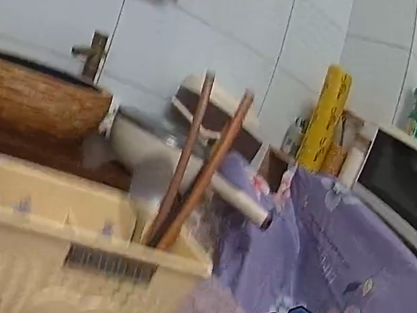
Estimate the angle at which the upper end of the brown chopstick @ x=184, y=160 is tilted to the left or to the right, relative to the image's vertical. Right by 20°.
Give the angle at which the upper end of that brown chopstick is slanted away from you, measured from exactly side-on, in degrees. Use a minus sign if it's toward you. 23
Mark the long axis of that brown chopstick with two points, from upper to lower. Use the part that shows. x=211, y=71 and x=149, y=246
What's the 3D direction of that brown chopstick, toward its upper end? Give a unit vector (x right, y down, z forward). x=0.33, y=-0.86, z=0.40
